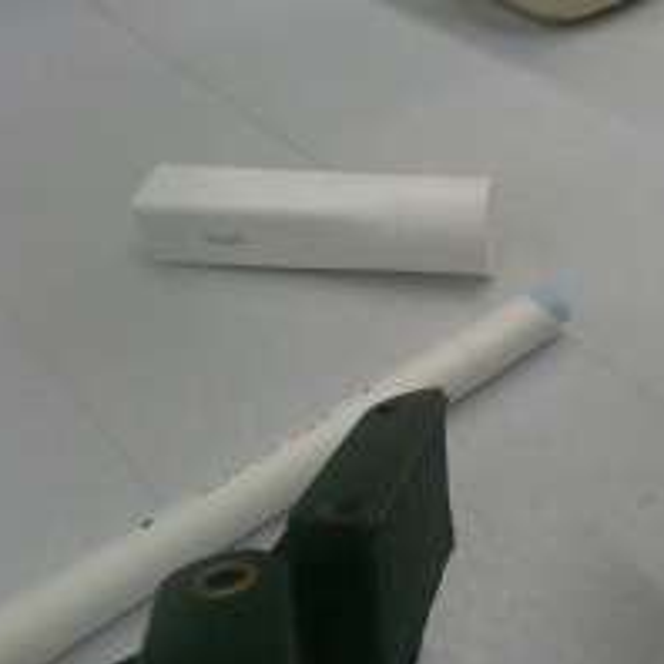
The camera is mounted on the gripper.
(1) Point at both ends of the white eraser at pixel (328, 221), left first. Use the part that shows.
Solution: (133, 215) and (499, 226)
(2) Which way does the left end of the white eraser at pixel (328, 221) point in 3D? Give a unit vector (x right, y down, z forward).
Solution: (-0.93, -0.03, 0.36)
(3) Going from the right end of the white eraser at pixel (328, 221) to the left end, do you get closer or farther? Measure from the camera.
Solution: farther
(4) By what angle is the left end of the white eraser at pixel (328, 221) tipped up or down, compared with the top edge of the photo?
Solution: up by 2°
